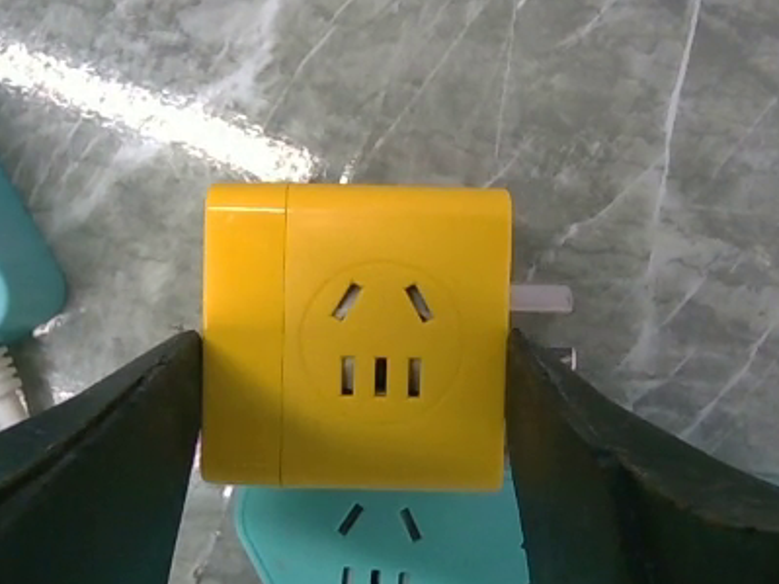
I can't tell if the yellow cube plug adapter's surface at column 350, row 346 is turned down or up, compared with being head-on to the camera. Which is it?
down
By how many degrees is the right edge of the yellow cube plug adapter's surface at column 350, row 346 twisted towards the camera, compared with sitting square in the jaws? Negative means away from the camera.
0
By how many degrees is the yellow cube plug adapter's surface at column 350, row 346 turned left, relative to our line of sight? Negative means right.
2
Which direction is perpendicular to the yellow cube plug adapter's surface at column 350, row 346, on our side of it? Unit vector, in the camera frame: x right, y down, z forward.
(0.01, 0.08, -1.00)
